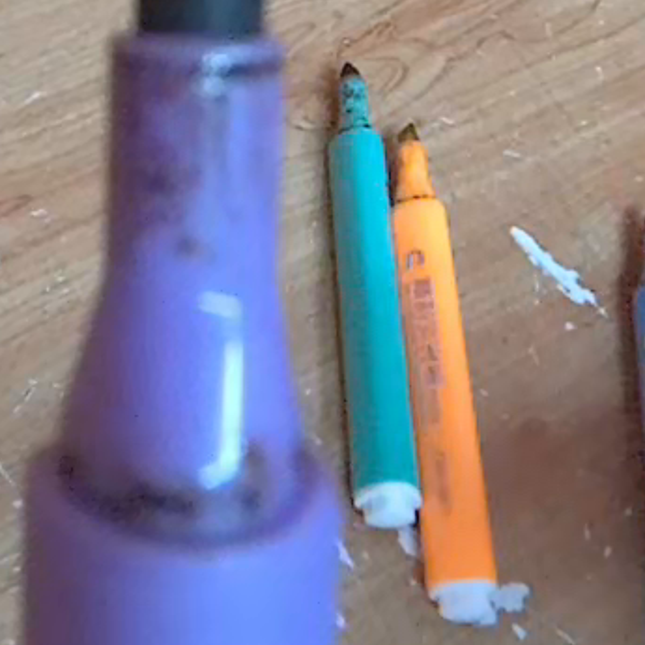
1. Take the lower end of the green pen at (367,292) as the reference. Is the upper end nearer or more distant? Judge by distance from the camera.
more distant
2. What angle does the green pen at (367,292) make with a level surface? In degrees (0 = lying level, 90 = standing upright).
1°
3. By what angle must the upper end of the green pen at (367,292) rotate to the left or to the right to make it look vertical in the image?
turn it 5° to the right
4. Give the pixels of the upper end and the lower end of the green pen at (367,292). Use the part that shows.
(348,66) and (388,528)
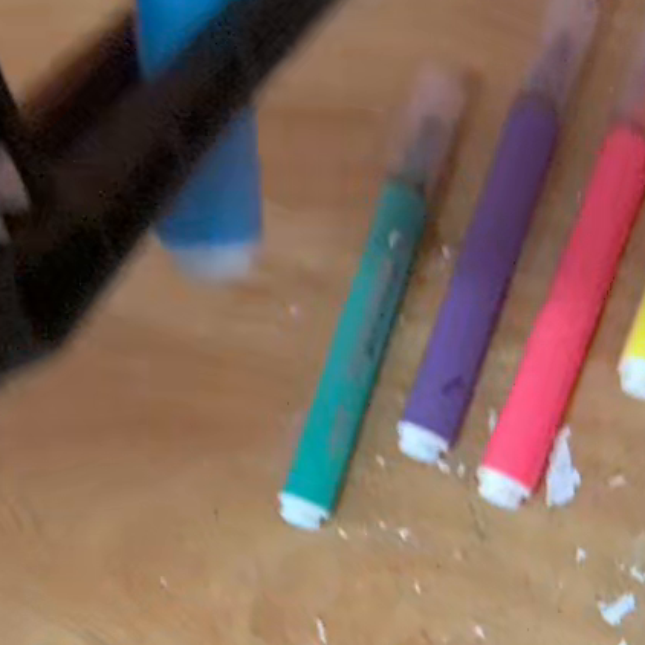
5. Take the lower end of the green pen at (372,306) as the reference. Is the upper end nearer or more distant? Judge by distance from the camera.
more distant
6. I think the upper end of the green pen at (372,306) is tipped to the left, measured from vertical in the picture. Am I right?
nope
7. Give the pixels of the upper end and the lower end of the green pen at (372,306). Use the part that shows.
(448,67) and (301,528)
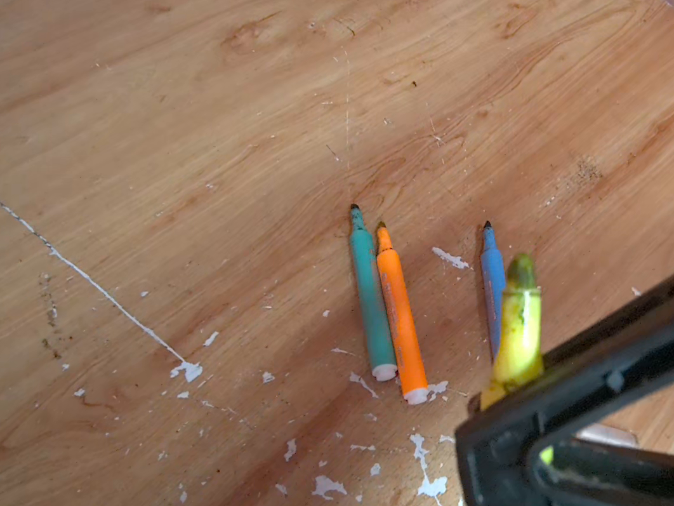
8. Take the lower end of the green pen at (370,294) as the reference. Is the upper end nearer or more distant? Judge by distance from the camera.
more distant
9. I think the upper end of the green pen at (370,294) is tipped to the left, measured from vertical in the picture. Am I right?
yep
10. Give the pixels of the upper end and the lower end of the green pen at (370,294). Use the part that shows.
(355,203) and (385,381)
